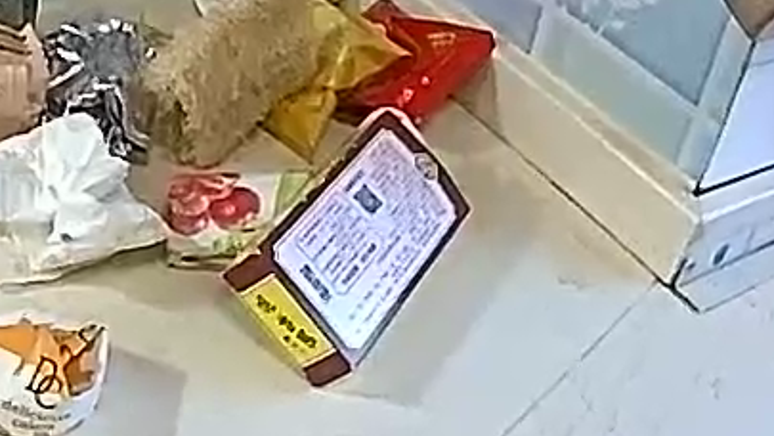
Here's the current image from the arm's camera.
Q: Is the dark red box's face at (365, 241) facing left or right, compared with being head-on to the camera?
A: Right.
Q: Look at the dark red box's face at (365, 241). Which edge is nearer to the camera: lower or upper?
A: The lower edge.
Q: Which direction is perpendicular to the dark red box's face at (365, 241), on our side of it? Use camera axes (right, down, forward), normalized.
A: (0.65, -0.41, -0.64)
